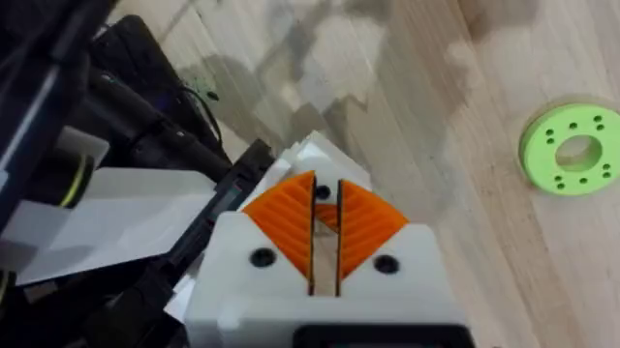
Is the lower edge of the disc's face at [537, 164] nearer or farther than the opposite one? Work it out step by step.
Normal (right, down, forward): x=-0.21, y=0.37, z=-0.90
Result: farther
